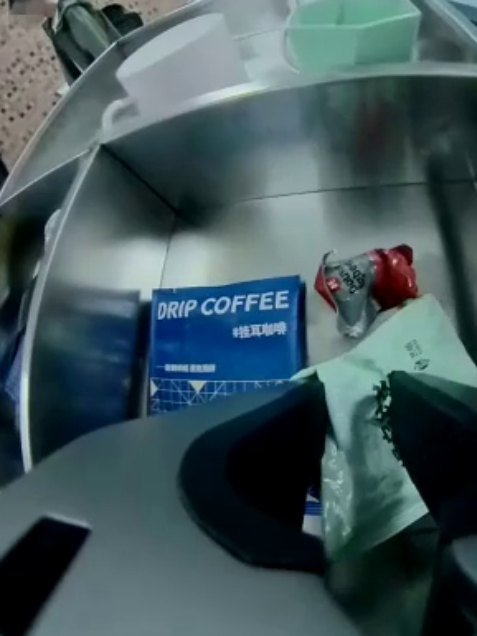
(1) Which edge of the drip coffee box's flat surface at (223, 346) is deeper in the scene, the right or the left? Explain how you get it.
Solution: Normal (right, down, forward): x=-0.49, y=-0.14, z=-0.86
Result: the left edge
